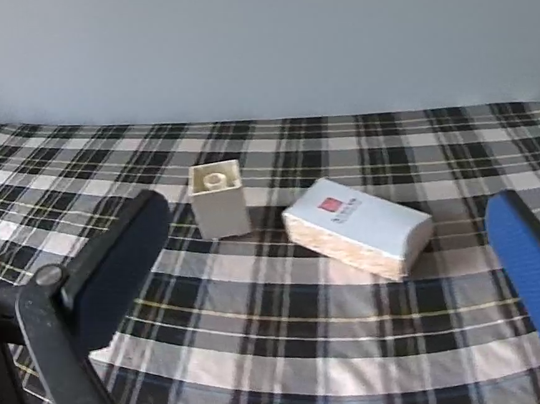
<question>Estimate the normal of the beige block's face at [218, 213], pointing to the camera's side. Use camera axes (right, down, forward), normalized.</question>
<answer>x=0.16, y=0.63, z=-0.76</answer>
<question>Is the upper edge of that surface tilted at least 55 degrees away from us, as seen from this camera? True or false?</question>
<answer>False.</answer>
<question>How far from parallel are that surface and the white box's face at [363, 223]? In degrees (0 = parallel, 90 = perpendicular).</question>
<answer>90 degrees.</answer>
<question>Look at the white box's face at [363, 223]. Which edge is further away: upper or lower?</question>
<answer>Upper.</answer>
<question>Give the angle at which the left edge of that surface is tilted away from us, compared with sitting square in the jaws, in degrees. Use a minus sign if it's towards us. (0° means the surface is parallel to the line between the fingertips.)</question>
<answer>4</answer>
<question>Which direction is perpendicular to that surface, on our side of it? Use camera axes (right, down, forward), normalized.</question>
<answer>x=-0.14, y=-0.75, z=-0.65</answer>
